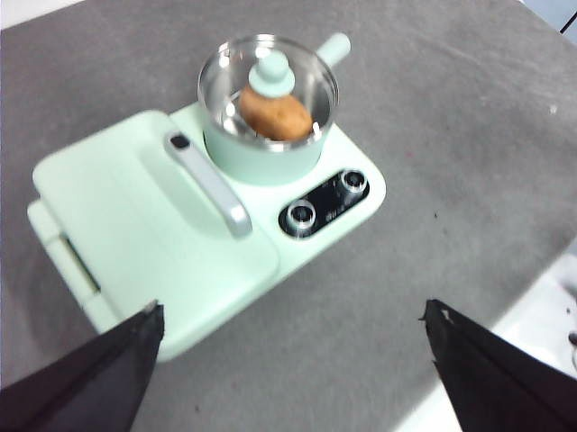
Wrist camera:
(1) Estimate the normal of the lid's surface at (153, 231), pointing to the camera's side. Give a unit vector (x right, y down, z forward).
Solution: x=0.12, y=-0.41, z=-0.90
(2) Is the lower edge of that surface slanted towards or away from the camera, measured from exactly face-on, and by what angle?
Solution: Towards the camera by 22°
